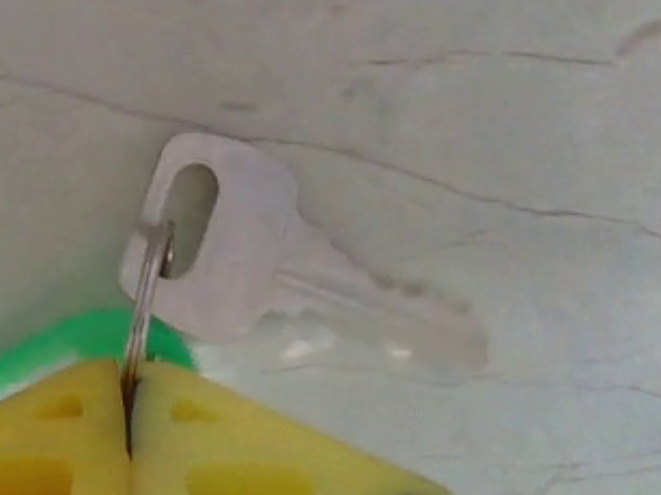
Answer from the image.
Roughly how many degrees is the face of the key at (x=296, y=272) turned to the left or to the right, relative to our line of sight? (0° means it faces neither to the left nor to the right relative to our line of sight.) 12° right.
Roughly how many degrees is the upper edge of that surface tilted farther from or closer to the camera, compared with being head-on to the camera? 24° closer.
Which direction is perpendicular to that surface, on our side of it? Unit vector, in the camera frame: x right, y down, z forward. (0.24, 0.37, -0.90)
